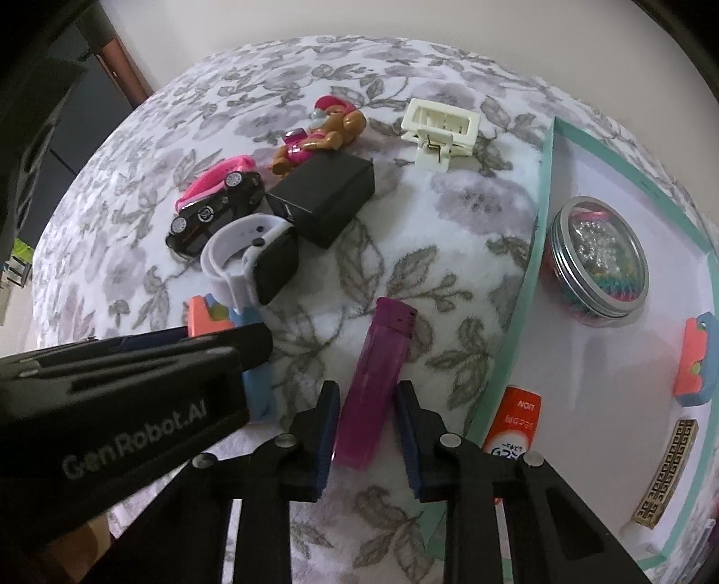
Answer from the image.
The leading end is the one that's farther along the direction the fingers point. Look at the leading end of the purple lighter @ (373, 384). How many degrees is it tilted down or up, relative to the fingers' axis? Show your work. Ends: upper (397, 300); lower (347, 467)
Axis, lower to upper (right, down, forward): (0.29, -0.90, 0.33)
Fingers: (0.02, -0.17, 0.99)
Result: Up by 60°.
